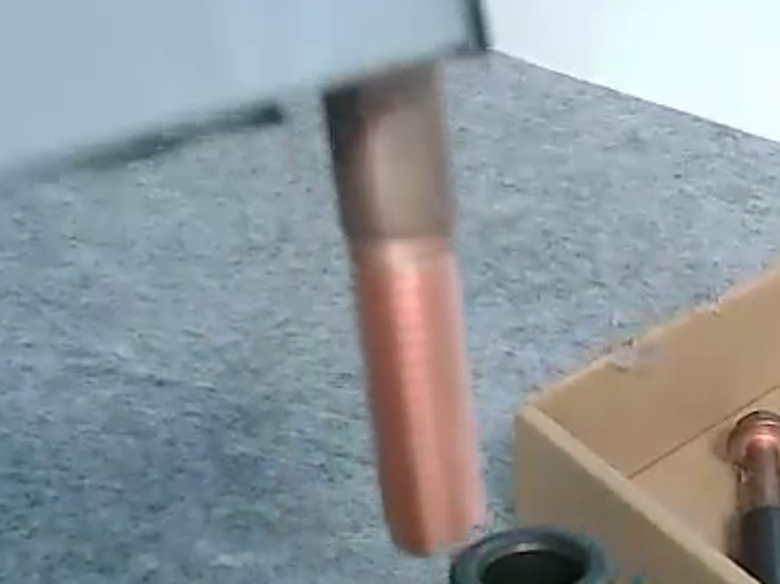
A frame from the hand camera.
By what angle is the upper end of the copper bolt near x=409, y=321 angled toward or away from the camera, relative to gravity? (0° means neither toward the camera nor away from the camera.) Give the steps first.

Ends: upper x=375, y=69; lower x=440, y=552
Axis, lower to upper (right, down, forward): (-0.12, -0.96, -0.24)
Up: (-0.07, -0.84, -0.54)
Result: away from the camera by 18°

